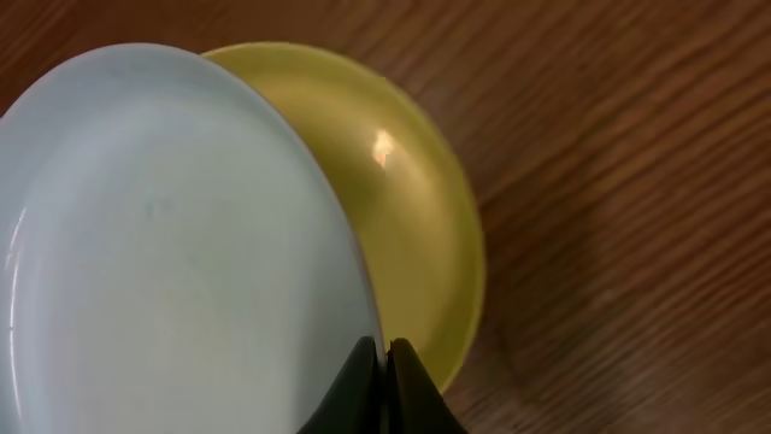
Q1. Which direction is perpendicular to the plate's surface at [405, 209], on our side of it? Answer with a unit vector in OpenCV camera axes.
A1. (-0.17, 0.07, -0.98)

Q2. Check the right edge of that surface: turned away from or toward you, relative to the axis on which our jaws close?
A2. Toward.

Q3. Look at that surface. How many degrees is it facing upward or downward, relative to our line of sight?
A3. 3° down.

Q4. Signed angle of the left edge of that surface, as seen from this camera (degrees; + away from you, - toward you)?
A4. 7

